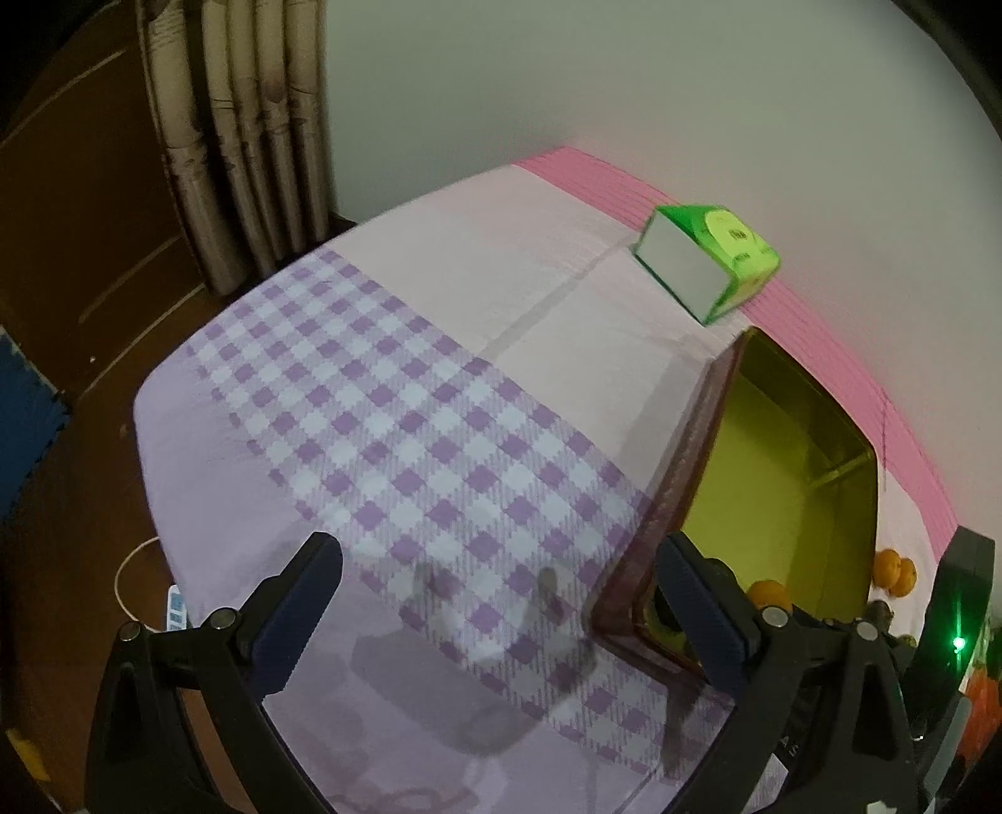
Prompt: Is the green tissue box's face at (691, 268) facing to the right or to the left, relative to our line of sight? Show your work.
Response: Normal (right, down, forward): [-0.81, 0.39, -0.44]
Result: To the left

